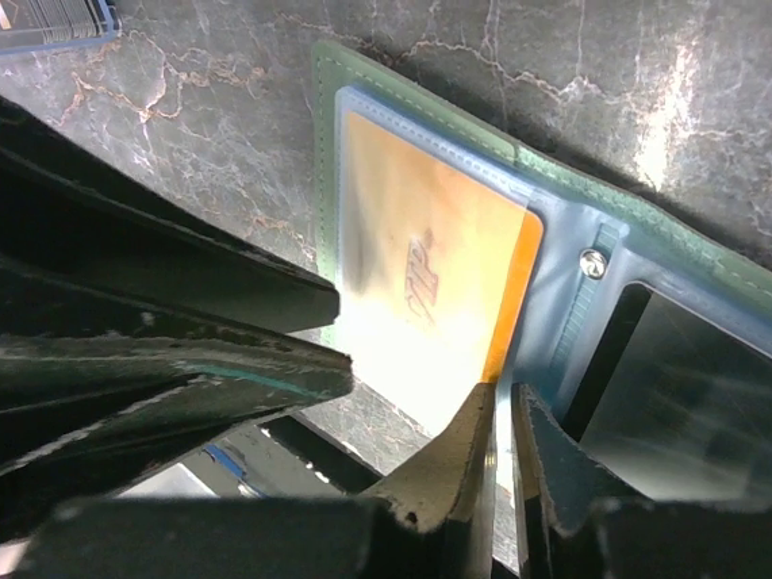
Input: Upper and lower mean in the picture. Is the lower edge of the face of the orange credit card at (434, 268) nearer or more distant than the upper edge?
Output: more distant
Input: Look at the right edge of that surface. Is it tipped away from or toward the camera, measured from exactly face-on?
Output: toward the camera
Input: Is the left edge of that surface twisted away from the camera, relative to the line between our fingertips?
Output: yes
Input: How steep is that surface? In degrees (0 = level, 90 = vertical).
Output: 1°
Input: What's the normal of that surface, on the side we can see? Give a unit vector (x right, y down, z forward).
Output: x=-0.72, y=0.40, z=-0.56
